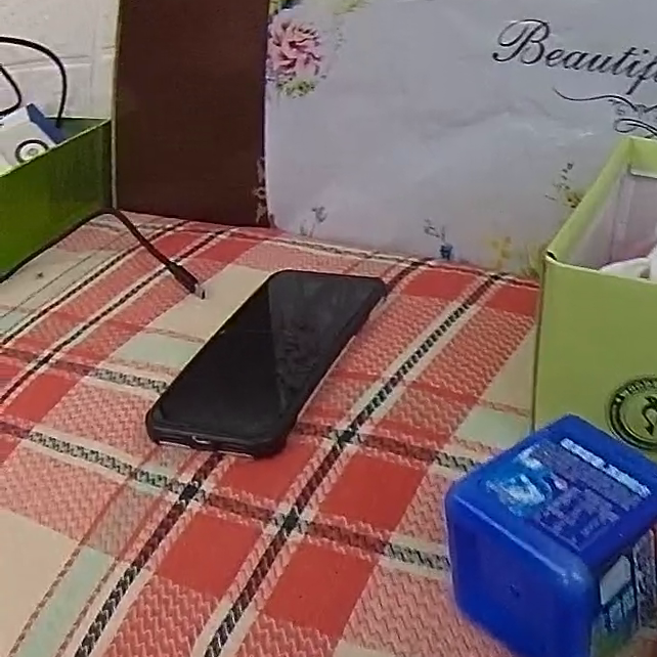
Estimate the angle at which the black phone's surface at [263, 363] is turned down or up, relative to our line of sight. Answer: 58° up.
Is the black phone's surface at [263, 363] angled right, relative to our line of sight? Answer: No.
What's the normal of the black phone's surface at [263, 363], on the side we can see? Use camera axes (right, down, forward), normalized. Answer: [-0.09, -0.86, -0.50]
